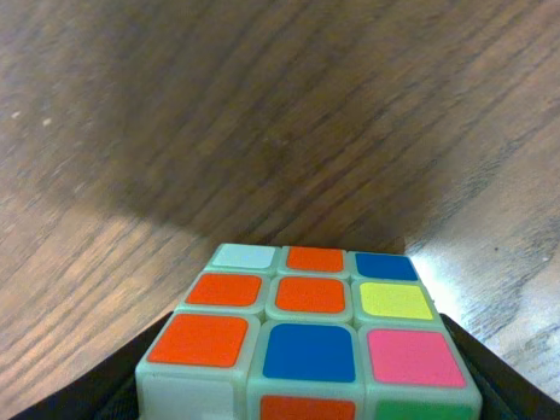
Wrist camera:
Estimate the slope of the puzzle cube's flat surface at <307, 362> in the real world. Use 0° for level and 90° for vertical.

87 deg

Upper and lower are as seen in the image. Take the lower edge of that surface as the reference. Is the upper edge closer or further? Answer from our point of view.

Further

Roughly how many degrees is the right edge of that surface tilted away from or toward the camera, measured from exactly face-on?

Away by 5 deg

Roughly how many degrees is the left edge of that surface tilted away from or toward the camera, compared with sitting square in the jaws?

Toward by 3 deg

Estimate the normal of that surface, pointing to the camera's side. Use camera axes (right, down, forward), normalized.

(0.03, -0.94, -0.35)

